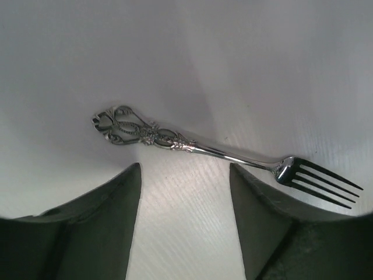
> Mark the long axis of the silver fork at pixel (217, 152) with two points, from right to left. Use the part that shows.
(362, 192) and (92, 117)
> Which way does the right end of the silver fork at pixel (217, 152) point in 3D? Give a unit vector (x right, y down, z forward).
(0.91, 0.26, 0.34)
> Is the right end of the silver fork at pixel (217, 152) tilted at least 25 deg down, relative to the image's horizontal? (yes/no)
no
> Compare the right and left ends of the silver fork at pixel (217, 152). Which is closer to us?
left
